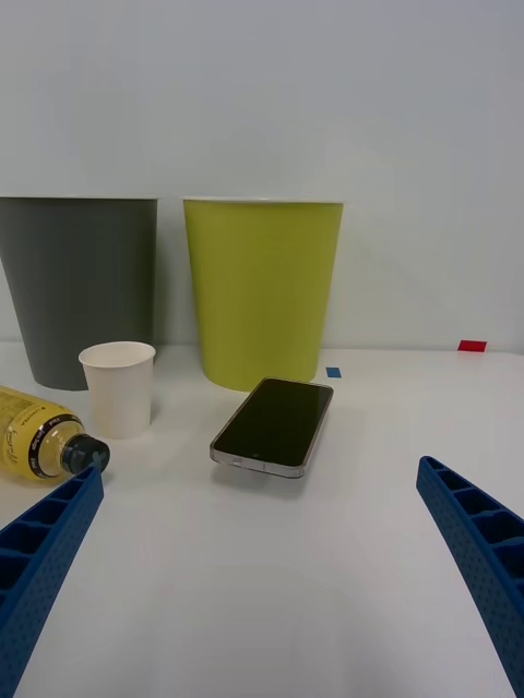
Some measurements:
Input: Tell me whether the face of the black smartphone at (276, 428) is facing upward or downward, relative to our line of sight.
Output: Upward.
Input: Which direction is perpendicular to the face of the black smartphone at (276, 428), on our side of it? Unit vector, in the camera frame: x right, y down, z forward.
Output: [0.04, -0.94, -0.34]
